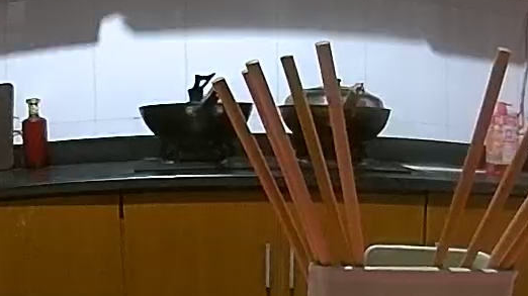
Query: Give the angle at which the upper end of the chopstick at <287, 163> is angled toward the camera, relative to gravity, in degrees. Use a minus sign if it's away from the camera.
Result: 22
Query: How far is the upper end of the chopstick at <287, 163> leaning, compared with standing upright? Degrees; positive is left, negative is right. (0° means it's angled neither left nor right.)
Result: 21
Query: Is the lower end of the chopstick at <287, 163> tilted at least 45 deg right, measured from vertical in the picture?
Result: No.
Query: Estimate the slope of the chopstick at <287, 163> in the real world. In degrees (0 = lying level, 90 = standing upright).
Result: 61 deg.
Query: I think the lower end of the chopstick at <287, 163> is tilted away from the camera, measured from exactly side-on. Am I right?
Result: Yes.
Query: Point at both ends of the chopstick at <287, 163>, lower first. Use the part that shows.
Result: <323, 266> and <248, 61>
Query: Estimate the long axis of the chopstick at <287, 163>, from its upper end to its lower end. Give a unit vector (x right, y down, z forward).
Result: x=0.33, y=0.88, z=0.34
